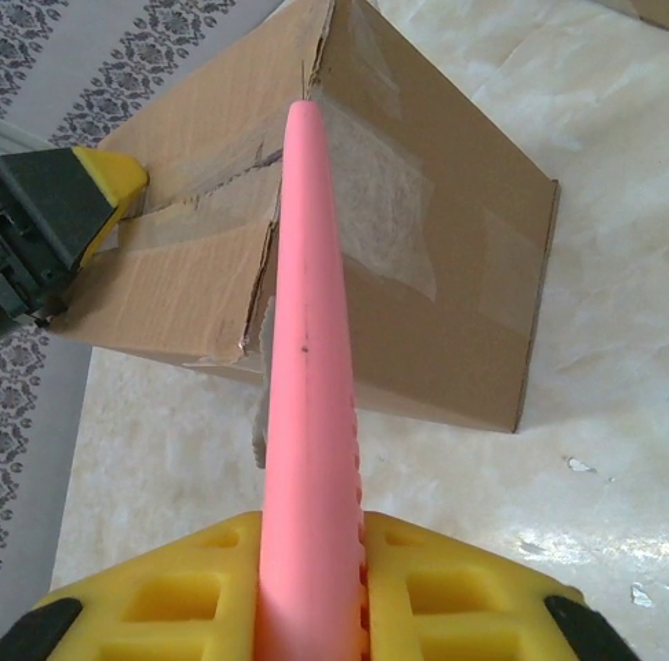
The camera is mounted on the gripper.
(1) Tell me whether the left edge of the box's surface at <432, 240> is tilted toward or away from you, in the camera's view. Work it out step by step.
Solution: Normal (right, down, forward): [0.69, 0.04, -0.72]
Result: toward me
